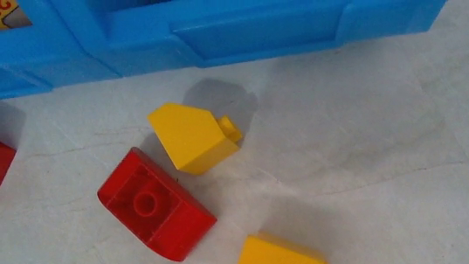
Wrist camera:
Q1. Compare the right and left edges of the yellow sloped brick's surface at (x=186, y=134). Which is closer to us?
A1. Right.

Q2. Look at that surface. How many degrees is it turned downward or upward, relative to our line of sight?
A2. 13° up.

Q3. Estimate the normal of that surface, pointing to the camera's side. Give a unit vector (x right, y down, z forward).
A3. [-0.22, -0.22, -0.95]

